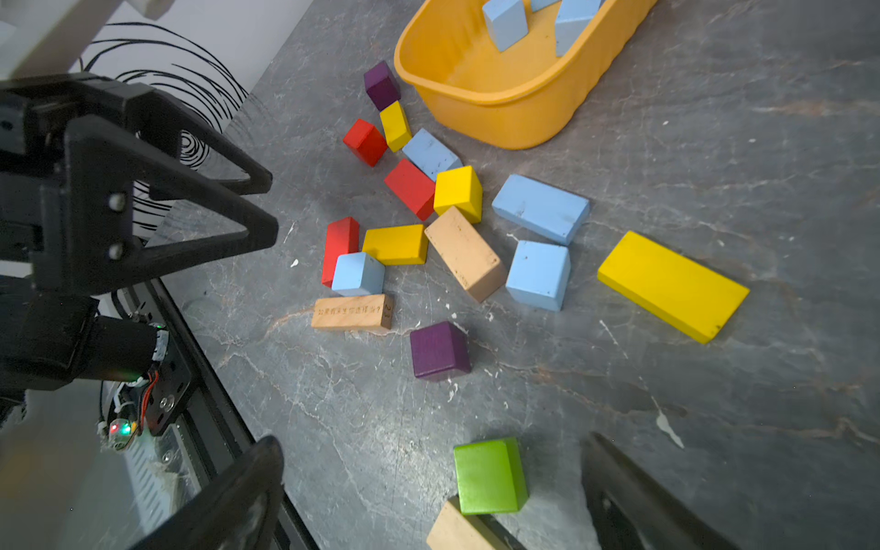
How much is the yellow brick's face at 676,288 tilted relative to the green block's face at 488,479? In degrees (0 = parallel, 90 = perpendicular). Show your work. Normal (right, down, forward): [-0.40, -0.37, -0.84]
Other normal: [-0.41, -0.35, -0.84]
Result: 1°
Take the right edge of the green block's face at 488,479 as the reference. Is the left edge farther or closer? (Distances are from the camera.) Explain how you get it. Normal (right, down, forward): [-0.41, -0.35, -0.84]
Result: farther
